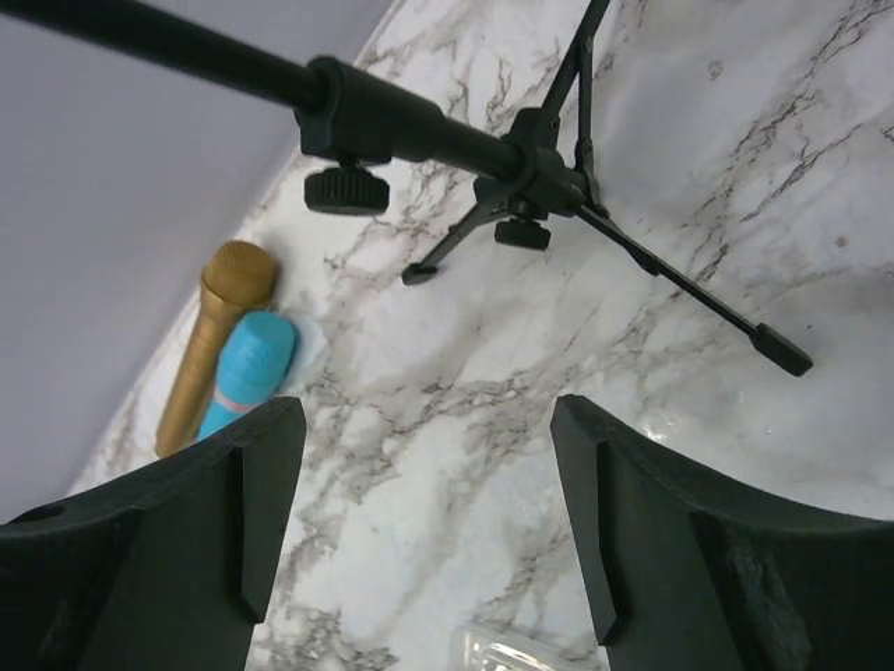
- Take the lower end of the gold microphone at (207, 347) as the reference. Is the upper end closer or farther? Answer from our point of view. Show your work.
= Ends: upper (250, 243); lower (163, 457)
Axis, lower to upper (right, down, forward): x=0.51, y=-0.67, z=-0.54
Result: closer
